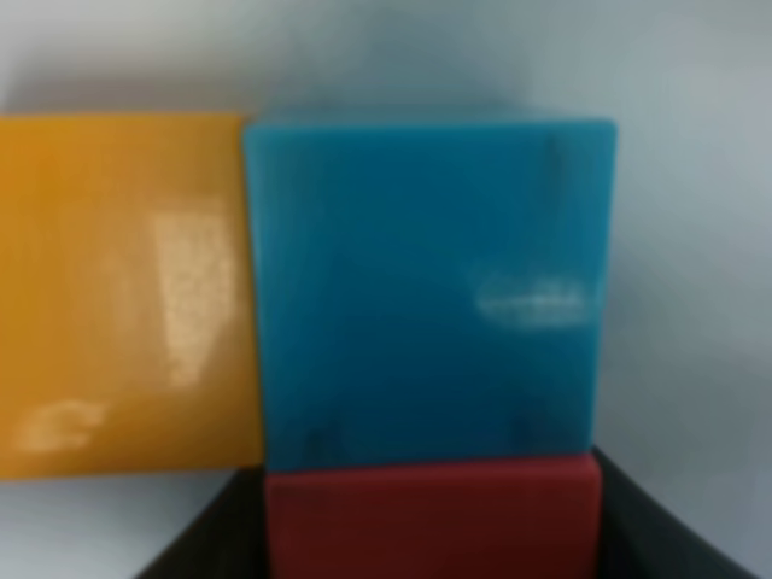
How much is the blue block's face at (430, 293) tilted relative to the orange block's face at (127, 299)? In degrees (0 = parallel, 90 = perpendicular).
3°
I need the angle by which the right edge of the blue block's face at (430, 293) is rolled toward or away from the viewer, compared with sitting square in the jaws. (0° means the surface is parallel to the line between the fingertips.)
3° away
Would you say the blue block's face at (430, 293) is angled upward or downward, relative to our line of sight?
down
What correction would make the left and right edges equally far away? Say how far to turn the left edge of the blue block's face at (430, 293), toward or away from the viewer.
turn it 8° away from the viewer
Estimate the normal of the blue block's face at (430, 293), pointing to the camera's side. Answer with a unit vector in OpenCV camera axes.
[0.08, 0.24, -0.97]
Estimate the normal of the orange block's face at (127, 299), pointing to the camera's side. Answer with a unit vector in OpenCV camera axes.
[0.10, 0.20, -0.98]
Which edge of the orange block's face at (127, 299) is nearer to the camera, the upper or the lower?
upper
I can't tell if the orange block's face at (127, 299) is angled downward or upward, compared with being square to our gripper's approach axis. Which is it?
up
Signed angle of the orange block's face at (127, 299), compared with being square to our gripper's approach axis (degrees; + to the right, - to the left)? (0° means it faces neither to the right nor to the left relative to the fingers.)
4
